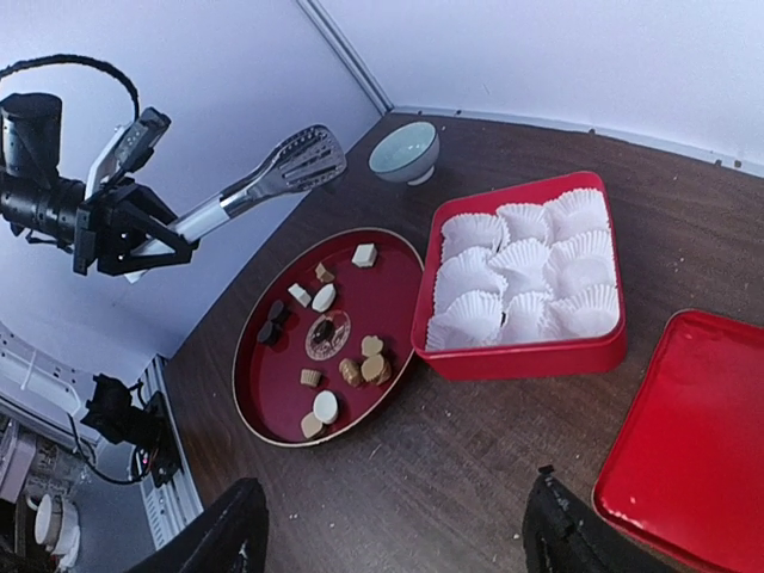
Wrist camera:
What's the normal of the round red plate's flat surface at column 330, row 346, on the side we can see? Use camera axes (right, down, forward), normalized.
[-0.53, -0.53, -0.66]
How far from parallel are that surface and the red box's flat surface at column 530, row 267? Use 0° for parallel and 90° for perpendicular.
2°
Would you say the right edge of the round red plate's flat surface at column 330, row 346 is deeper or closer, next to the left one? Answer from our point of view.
Closer
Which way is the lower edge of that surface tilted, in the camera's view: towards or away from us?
Towards us
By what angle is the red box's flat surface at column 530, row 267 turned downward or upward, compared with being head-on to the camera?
Upward by 35°
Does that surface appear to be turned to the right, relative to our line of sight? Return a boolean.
False
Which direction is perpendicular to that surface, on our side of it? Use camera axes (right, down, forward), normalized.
[-0.51, -0.53, -0.68]
